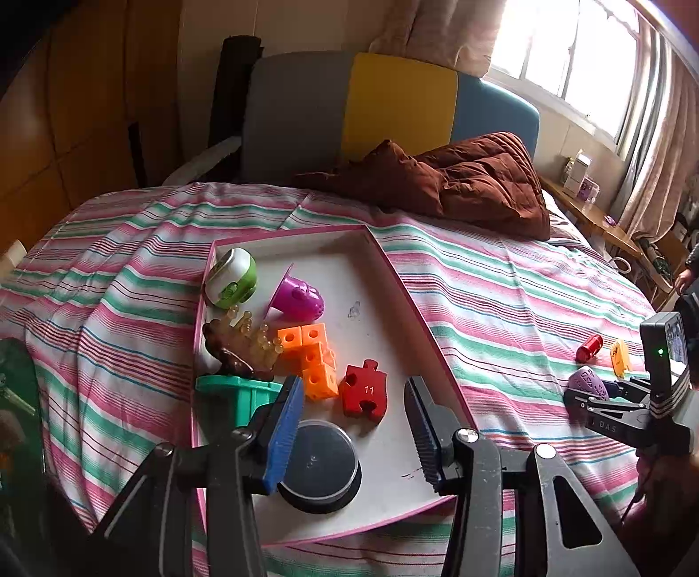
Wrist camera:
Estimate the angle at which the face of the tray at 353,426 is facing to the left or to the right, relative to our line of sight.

6° to the right.

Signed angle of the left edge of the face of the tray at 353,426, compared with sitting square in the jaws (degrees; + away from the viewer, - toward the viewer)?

-5

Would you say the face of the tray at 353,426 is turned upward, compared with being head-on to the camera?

Yes.

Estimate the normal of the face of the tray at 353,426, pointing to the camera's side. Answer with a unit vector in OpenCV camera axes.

x=0.09, y=-0.72, z=-0.69

